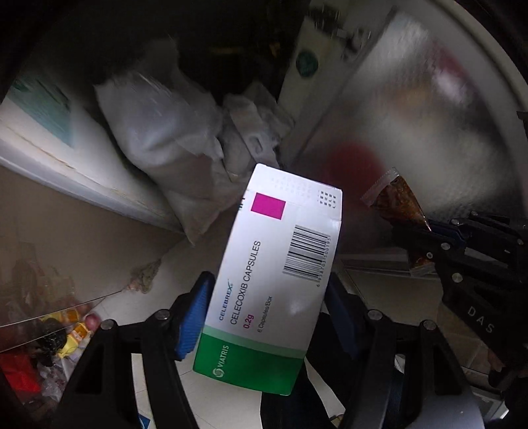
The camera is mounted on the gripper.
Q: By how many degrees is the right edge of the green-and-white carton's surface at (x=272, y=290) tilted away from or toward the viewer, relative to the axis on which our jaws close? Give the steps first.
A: Normal (right, down, forward): [0.02, -0.35, -0.94]
Line between the fingertips: [1.00, 0.01, 0.00]
Result: away from the viewer by 1 deg
